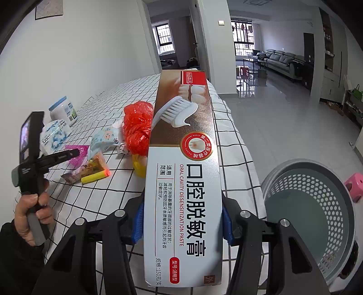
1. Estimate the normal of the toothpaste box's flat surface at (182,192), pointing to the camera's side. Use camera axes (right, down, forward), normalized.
(0.01, -0.45, -0.89)
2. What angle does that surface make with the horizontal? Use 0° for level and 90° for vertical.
25°.
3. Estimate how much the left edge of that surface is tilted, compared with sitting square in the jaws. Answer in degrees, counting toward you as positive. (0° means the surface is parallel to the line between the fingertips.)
0
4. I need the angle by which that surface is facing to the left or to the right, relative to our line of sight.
Right by 1°.
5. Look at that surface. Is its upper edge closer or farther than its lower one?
Farther.
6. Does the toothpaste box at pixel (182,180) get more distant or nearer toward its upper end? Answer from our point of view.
More distant.
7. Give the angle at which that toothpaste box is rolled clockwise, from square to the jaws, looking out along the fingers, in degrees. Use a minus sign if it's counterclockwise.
2
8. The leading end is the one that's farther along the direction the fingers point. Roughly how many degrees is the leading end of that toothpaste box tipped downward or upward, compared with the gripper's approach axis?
Up by 52°.
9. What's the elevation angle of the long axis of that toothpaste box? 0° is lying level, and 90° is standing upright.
22°.
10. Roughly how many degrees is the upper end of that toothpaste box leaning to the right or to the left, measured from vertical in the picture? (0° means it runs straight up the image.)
Right by 1°.
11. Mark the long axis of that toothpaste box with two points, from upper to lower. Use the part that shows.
(184,69) and (179,288)
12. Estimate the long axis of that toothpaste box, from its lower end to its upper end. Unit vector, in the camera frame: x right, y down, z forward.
(0.02, -0.89, 0.45)
